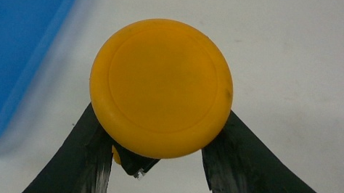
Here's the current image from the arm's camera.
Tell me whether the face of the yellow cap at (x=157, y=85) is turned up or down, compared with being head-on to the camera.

up

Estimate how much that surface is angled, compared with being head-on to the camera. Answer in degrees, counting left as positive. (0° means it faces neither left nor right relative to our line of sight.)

-7

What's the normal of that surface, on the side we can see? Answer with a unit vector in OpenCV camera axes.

(0.16, -0.28, -0.95)

